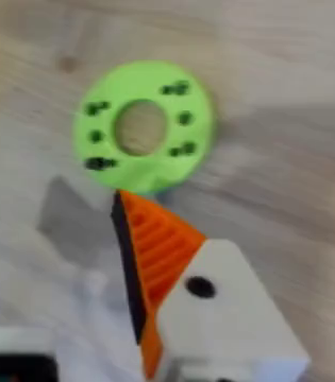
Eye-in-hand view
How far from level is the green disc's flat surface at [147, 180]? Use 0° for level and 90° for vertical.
1°

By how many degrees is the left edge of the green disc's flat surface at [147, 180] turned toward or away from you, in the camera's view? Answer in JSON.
{"direction": "away", "degrees": 9}

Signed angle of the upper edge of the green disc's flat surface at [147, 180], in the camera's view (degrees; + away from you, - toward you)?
-4

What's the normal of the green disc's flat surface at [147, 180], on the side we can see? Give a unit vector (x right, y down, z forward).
(-0.11, 0.10, -0.99)

